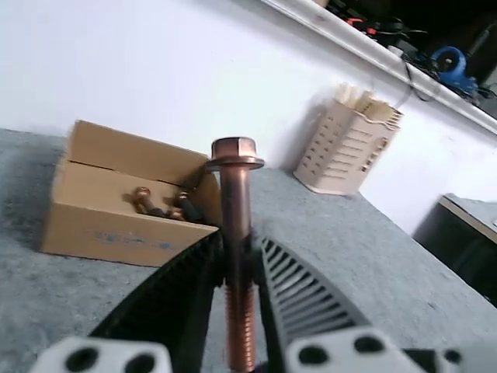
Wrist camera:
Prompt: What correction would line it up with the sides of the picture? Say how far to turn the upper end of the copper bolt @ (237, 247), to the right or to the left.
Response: Turn it 3 degrees to the right

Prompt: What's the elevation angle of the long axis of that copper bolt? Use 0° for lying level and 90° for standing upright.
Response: 52 degrees

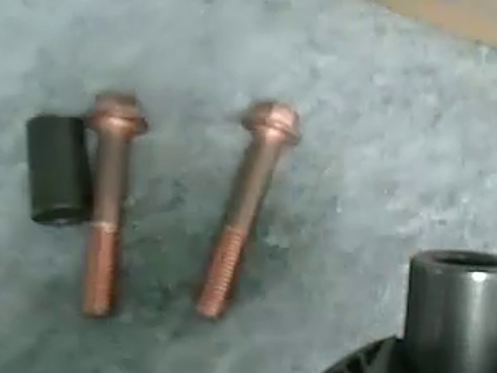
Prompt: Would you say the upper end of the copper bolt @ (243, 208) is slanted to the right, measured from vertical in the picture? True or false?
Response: True

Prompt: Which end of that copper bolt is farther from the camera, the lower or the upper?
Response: The upper end

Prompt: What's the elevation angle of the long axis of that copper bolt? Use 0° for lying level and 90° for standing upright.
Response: 4 degrees

